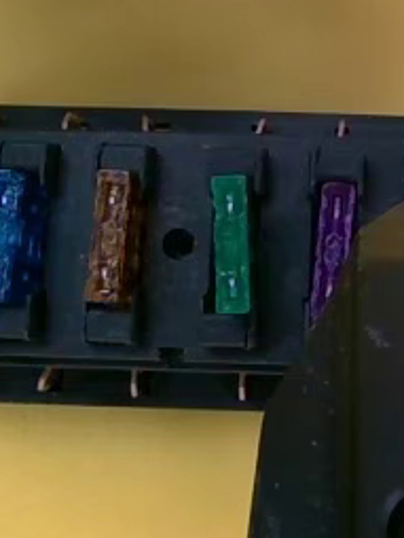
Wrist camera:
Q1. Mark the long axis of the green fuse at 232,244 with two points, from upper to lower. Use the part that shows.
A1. 230,174 and 233,314

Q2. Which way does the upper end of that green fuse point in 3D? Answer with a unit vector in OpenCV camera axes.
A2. [-0.03, -1.00, 0.05]

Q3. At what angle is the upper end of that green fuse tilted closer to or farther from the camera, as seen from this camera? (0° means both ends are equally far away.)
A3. Farther by 5 deg.

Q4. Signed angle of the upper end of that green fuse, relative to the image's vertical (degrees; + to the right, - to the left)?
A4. -1

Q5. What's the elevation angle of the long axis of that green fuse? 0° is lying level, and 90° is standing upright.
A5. 1 deg.

